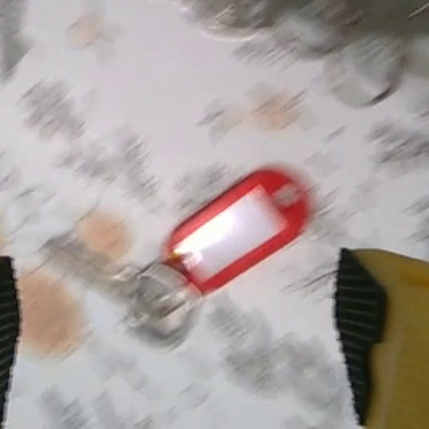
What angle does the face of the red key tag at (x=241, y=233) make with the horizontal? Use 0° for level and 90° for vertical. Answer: 0°
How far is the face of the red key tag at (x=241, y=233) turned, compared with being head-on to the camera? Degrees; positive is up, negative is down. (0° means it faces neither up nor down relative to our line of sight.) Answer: -22
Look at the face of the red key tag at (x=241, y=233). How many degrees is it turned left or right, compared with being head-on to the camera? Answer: left by 12°
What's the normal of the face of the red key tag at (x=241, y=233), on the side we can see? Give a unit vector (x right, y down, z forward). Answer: [-0.24, 0.34, -0.91]
